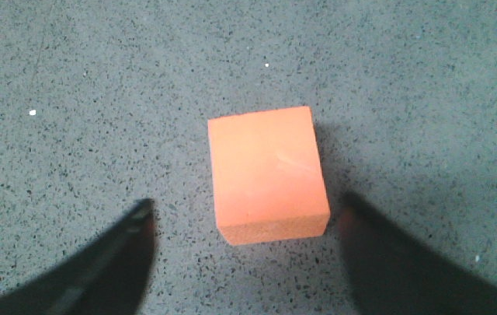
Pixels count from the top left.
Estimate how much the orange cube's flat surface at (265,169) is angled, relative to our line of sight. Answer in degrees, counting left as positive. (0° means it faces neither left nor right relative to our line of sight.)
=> 2
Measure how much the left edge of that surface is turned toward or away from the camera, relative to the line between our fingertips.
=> 3° away.
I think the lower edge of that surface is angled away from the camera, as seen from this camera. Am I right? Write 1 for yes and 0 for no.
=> 0
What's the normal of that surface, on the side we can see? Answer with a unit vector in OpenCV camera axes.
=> [-0.07, -0.37, -0.93]
